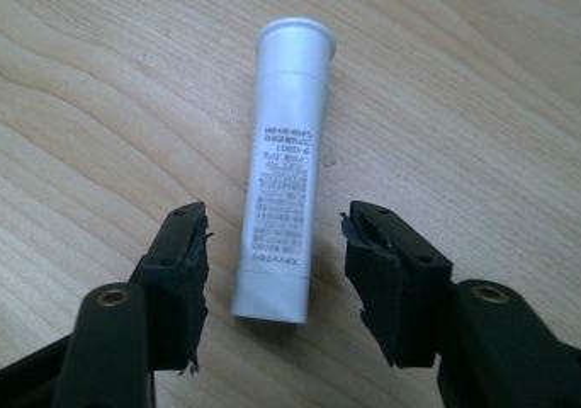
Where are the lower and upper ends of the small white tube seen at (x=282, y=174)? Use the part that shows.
(x=266, y=320) and (x=298, y=17)
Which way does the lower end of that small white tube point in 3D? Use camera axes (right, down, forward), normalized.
[-0.10, 0.96, -0.25]
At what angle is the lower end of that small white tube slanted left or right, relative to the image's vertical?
6 deg left
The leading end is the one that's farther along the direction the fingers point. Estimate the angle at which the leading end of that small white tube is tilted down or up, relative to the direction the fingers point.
59 deg up
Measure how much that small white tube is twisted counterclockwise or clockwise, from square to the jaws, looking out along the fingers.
8 deg clockwise
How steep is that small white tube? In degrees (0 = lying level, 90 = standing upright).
2 deg
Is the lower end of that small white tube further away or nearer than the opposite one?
Nearer
